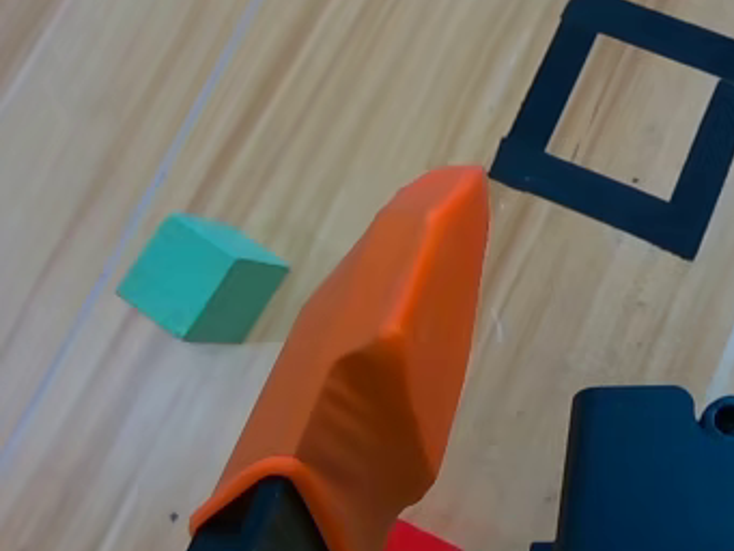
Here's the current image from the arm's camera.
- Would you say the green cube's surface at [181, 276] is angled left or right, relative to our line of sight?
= Left
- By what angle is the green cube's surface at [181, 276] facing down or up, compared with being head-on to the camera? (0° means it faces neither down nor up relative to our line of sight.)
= Up by 8 degrees
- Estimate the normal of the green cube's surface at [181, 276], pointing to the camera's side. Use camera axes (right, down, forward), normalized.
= x=-0.45, y=-0.11, z=-0.89
